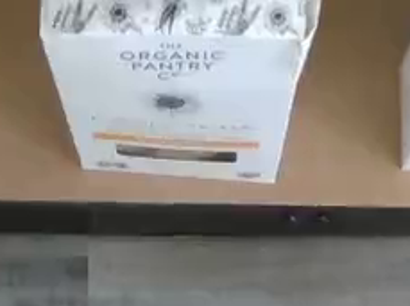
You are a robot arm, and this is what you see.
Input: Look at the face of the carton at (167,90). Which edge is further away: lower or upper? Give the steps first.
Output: Normal (right, down, forward): x=-0.05, y=0.93, z=-0.36
Result: Lower
